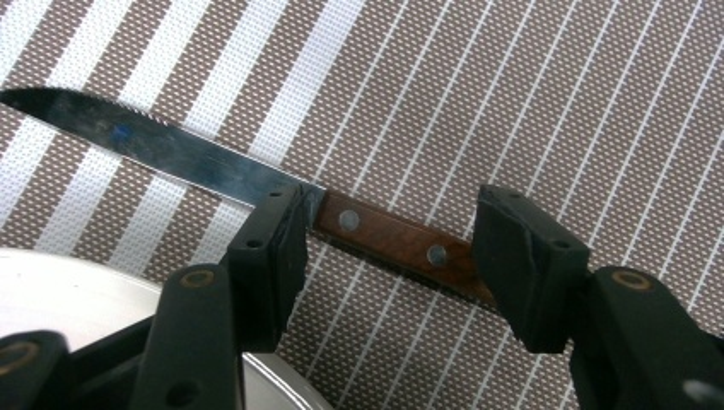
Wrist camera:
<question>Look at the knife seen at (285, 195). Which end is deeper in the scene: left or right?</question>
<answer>Left</answer>
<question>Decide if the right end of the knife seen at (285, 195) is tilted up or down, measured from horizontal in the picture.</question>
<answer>Down</answer>
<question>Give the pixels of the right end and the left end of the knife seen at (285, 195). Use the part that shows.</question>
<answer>(500, 283) and (5, 81)</answer>
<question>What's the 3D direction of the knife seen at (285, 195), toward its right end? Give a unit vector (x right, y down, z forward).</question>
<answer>[0.93, 0.37, -0.07]</answer>
